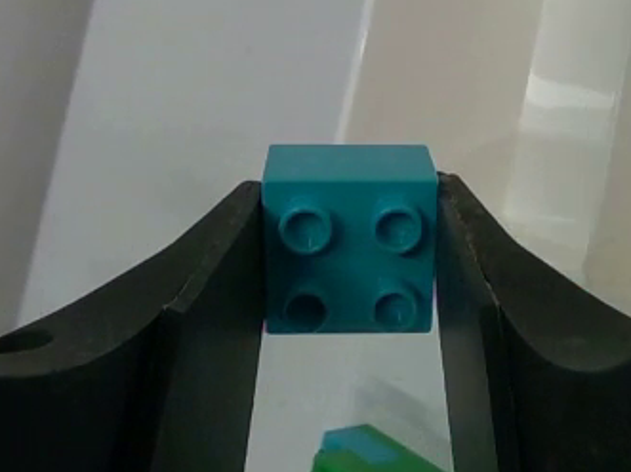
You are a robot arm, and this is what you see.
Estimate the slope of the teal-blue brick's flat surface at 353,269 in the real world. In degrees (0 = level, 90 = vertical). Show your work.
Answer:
Normal (right, down, forward): x=-0.03, y=0.37, z=-0.93
Up: x=-0.75, y=-0.07, z=-0.66
Result: 52 degrees
